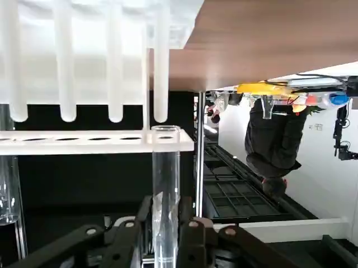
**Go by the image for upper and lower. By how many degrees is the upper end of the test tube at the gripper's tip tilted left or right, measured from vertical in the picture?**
2° right

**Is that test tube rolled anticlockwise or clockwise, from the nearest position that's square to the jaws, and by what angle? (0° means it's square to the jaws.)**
2° clockwise

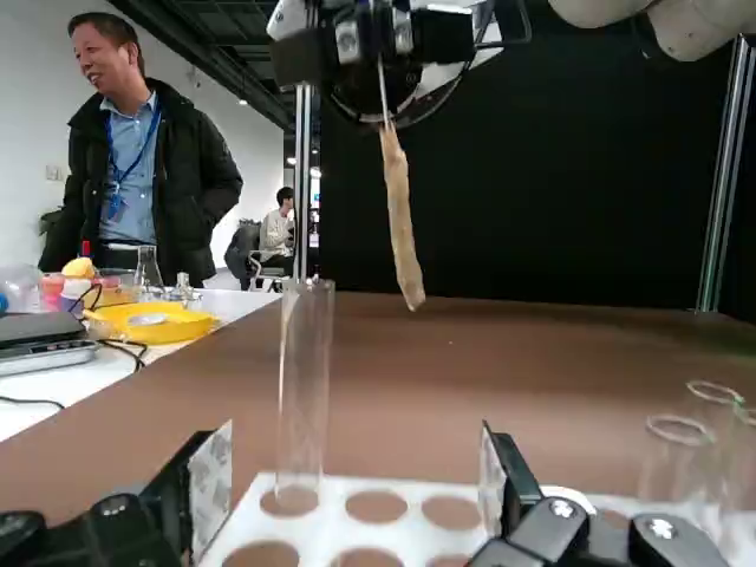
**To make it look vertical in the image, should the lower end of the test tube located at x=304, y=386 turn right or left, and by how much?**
Turn it 2° right

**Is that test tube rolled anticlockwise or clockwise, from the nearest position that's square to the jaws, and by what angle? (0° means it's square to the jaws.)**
4° clockwise

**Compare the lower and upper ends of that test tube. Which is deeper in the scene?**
The lower end

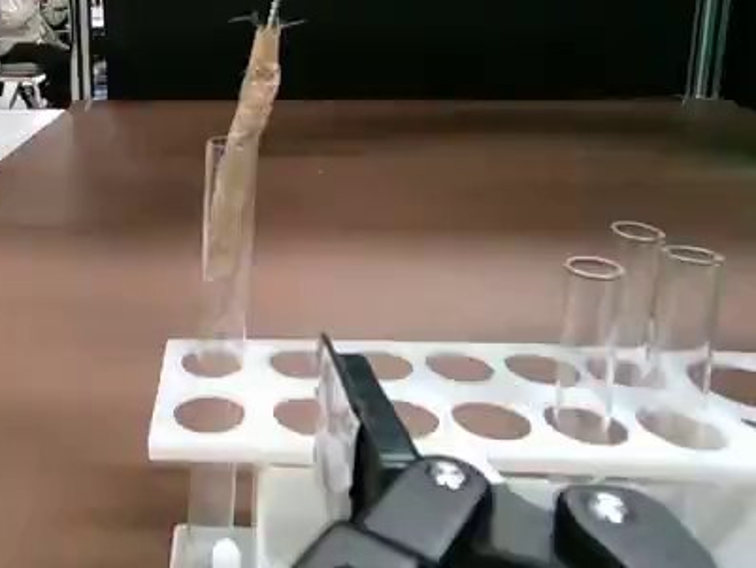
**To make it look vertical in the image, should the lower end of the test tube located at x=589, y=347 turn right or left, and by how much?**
Turn it 4° right

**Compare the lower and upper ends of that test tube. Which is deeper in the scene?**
The lower end

